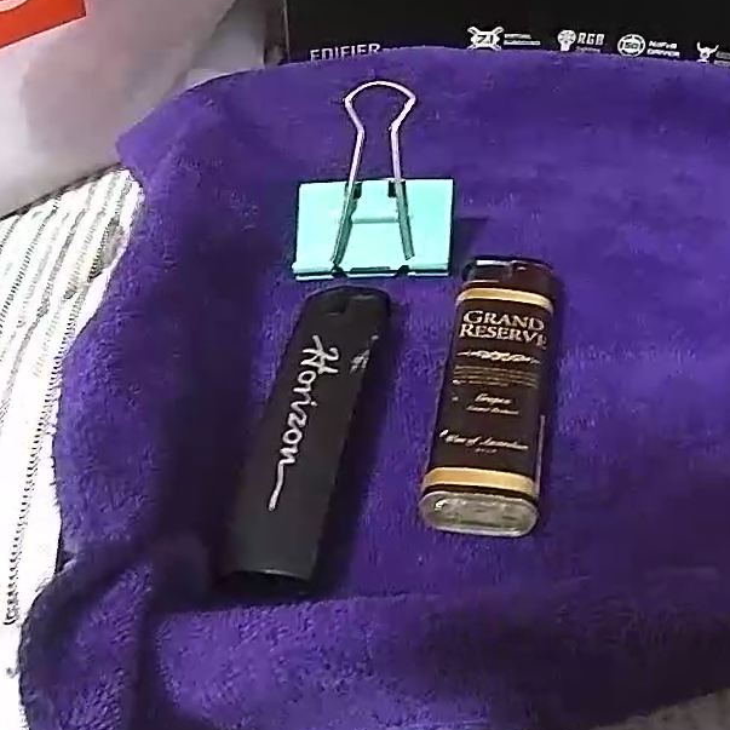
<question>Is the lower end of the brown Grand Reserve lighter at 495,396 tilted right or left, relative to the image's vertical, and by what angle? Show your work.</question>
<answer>Ends: lower 476,536; upper 517,257
Result: 8 degrees left.</answer>
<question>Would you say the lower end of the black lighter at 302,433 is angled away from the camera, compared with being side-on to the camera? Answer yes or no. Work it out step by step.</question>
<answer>Ends: lower 261,588; upper 352,281
Axis, upper to lower (right, down, forward): [-0.19, 0.71, -0.67]
Result: No.</answer>
